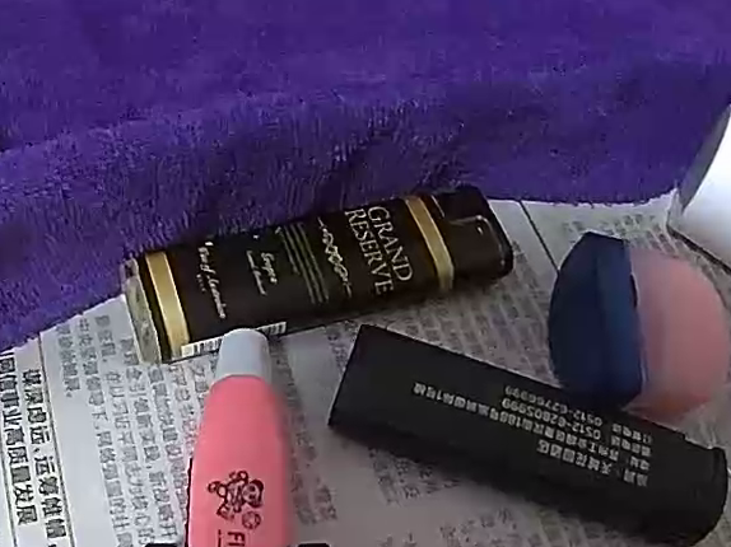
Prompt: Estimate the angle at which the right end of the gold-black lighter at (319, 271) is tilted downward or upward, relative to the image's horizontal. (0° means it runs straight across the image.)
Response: 14 degrees up

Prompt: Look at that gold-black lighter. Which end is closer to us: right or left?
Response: Left

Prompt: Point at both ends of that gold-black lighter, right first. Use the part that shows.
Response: (509, 227) and (130, 318)

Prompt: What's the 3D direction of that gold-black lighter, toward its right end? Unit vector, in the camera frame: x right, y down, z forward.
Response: [0.90, -0.22, 0.36]

